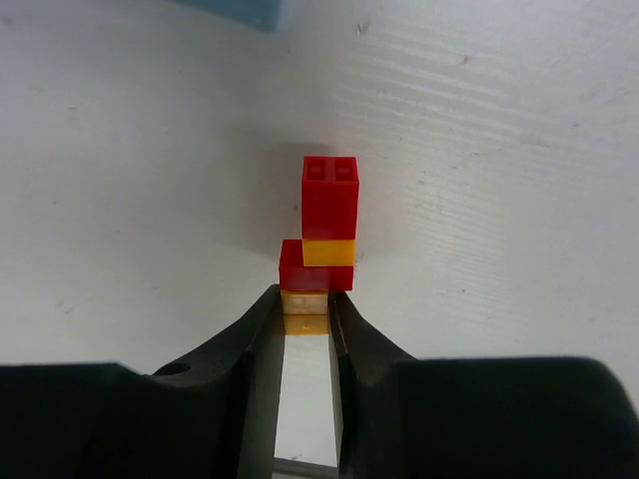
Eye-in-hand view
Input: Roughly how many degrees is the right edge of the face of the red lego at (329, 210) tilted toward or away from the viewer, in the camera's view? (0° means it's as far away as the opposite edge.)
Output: away from the viewer by 3°
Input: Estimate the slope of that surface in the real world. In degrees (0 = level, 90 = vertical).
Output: 3°
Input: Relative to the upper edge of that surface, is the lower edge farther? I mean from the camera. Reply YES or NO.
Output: YES
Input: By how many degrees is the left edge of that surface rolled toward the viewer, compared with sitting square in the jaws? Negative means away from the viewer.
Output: 1
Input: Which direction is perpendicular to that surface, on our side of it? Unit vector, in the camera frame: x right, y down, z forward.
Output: (0.02, 0.57, -0.82)
